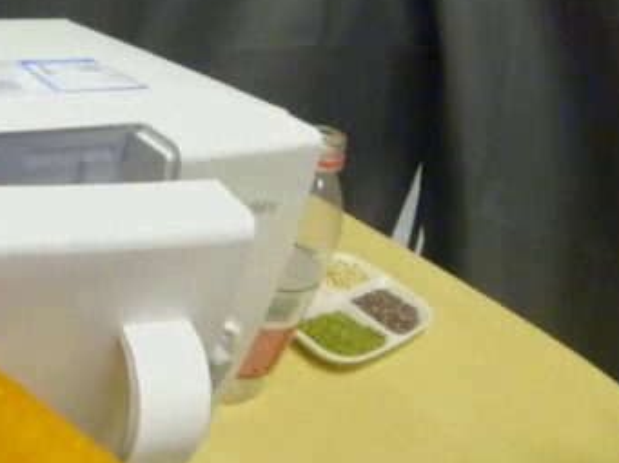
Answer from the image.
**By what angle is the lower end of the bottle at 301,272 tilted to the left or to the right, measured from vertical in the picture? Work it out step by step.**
Ends: lower 238,406; upper 343,132
Result: 21 degrees left.

